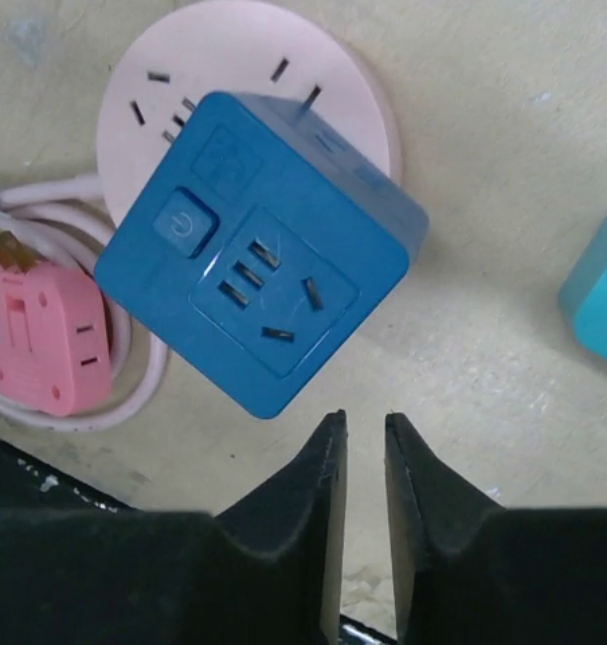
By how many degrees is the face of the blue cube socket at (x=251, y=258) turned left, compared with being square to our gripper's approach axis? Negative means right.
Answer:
9
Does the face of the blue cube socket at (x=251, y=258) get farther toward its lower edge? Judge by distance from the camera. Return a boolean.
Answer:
true
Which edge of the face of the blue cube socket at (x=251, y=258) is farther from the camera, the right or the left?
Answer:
left
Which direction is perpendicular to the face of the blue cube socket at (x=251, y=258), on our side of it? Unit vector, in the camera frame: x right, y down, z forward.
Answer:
[-0.24, 0.25, -0.94]
